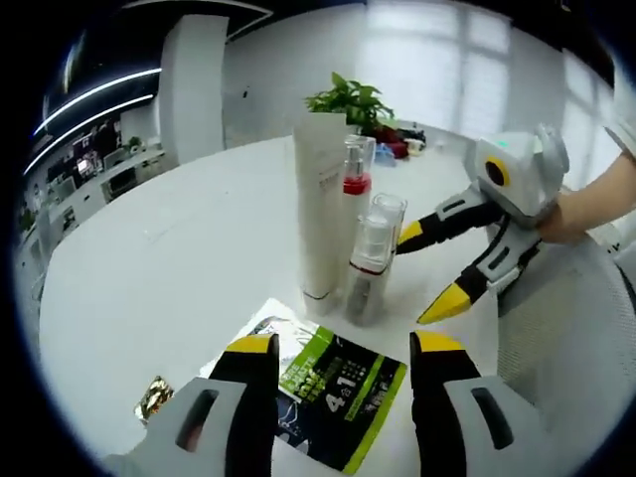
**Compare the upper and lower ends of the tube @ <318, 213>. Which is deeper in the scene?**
The lower end

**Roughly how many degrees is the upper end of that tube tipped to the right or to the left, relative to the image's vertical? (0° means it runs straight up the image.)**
0°

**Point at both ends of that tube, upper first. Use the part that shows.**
<319, 113> and <320, 314>

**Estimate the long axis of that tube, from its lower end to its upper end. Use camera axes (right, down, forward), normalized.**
[-0.01, -0.82, -0.57]

